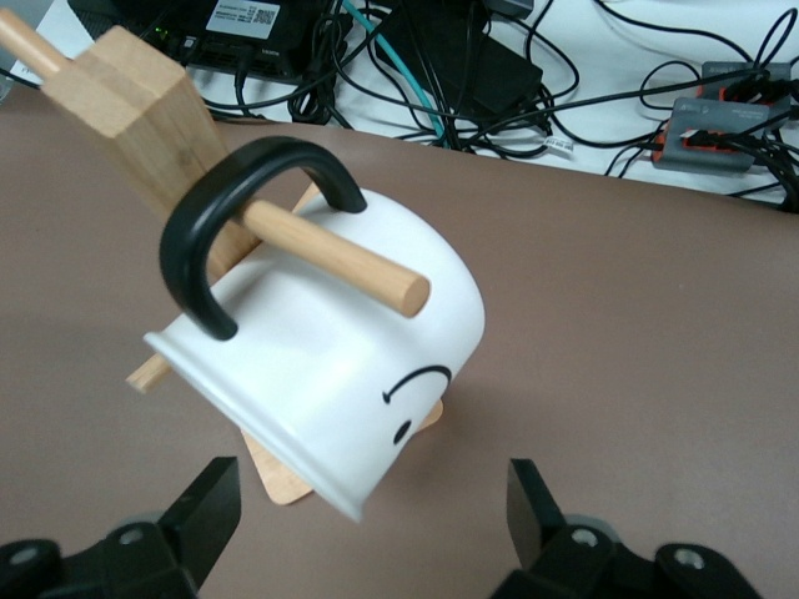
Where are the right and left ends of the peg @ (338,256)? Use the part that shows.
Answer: (426,300) and (244,209)
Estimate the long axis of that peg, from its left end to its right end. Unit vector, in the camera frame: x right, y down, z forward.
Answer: x=0.74, y=0.39, z=-0.55
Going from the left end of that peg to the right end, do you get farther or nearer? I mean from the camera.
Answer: Nearer.
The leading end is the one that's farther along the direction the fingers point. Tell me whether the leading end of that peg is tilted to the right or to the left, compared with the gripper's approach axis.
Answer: Left.
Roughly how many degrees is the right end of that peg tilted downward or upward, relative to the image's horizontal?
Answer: Down by 27 degrees.
